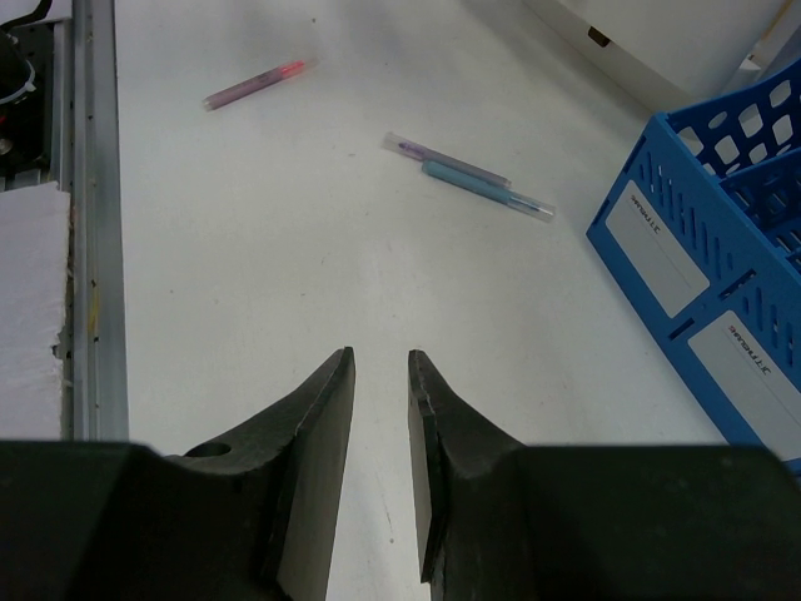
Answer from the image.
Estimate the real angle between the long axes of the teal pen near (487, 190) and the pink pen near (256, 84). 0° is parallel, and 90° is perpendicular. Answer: 60 degrees.
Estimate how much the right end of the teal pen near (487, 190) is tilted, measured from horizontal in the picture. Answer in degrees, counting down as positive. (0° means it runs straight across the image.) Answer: 21
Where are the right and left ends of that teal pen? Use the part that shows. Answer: (554, 216) and (422, 165)
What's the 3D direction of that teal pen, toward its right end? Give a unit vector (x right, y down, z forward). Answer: x=0.91, y=0.39, z=-0.15
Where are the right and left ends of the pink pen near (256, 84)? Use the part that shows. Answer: (308, 62) and (204, 106)
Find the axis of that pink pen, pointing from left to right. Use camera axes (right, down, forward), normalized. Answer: x=0.82, y=-0.50, z=0.28
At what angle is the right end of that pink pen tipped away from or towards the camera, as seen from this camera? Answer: 13 degrees away from the camera.
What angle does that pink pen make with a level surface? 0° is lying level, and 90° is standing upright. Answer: 1 degree.
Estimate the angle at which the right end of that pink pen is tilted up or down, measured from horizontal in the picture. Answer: 23 degrees up.
